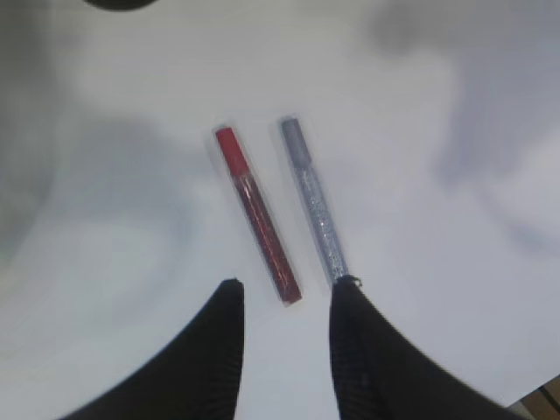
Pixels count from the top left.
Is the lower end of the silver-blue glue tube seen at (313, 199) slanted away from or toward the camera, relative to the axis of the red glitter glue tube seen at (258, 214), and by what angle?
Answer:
1 deg away from the camera
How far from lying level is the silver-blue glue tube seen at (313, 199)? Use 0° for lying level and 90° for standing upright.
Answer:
0 deg
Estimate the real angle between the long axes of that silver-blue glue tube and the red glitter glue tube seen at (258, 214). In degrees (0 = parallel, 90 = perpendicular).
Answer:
4 deg
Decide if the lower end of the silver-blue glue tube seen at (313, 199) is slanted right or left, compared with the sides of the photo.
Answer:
right
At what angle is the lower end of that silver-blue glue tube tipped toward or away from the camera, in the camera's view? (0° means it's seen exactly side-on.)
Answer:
4 deg away from the camera
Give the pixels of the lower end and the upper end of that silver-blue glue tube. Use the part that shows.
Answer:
(340, 281) and (287, 117)
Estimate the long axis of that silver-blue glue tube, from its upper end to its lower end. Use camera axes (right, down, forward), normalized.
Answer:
(0.31, 0.95, 0.06)
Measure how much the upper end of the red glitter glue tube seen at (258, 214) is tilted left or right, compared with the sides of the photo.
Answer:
22 deg left
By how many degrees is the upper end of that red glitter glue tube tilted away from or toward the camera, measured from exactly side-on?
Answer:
2 deg toward the camera
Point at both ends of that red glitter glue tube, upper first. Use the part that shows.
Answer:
(222, 127) and (293, 302)
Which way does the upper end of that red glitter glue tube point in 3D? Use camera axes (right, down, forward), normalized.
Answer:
(-0.38, -0.93, -0.04)
